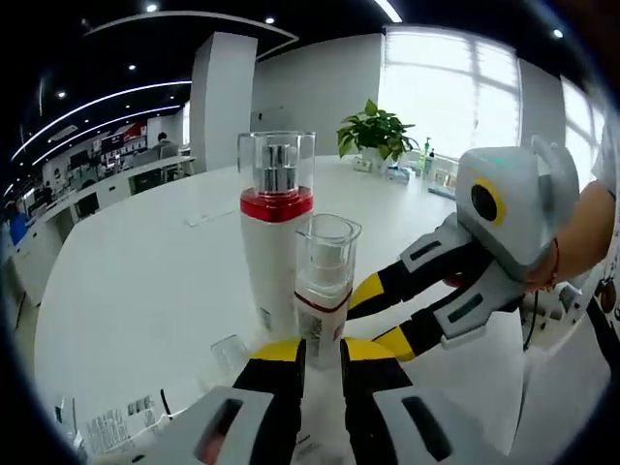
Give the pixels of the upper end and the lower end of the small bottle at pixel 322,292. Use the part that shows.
324,214 and 321,369
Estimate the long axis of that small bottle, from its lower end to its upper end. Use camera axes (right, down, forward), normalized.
x=-0.01, y=-0.94, z=-0.33
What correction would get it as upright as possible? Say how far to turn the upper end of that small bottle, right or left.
Turn it 4 degrees right.
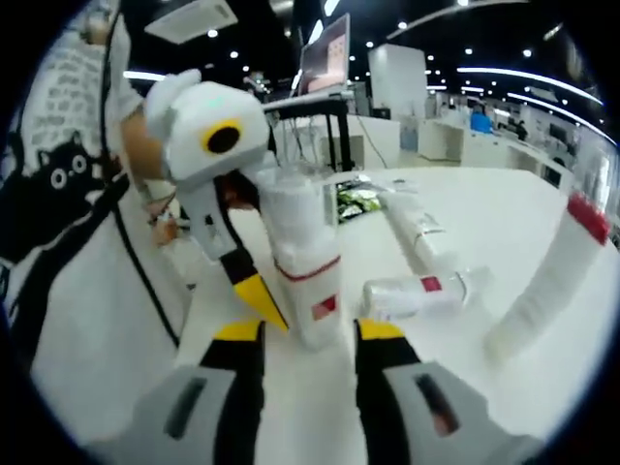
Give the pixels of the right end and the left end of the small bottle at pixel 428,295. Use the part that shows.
491,282 and 363,303
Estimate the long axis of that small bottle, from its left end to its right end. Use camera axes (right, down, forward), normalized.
x=0.99, y=-0.05, z=-0.12
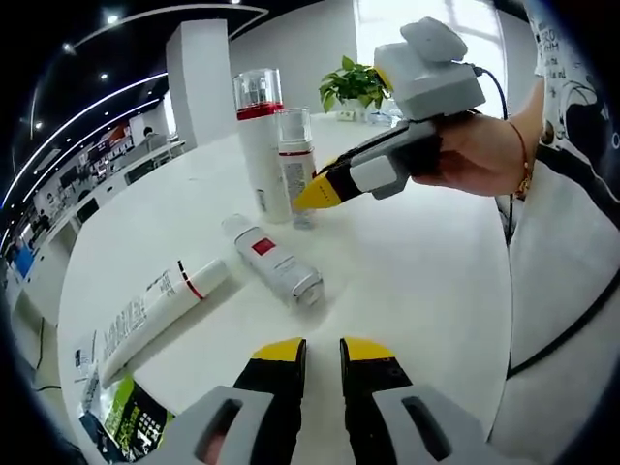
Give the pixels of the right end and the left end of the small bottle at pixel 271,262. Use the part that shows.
318,305 and 227,217
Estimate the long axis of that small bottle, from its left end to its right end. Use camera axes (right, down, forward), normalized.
x=0.66, y=0.43, z=-0.61
